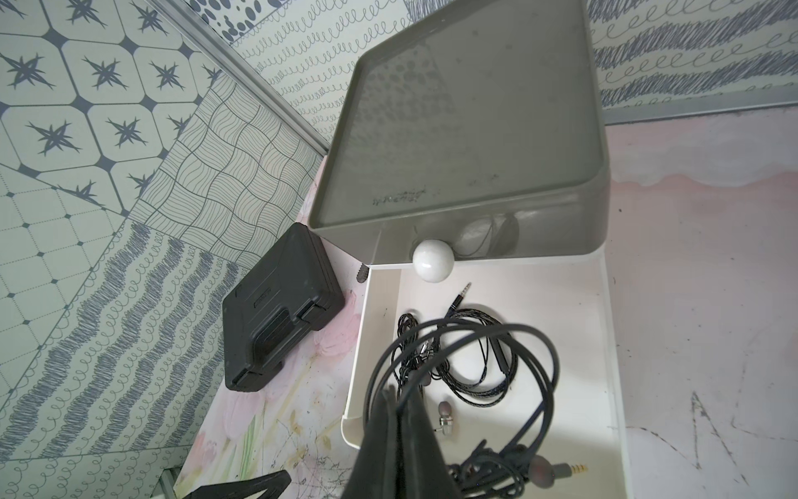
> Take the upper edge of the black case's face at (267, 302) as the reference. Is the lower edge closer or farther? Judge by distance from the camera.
Closer.
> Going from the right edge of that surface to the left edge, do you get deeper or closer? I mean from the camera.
Deeper.
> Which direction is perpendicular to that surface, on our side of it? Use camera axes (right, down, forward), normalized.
x=-0.52, y=-0.39, z=-0.76
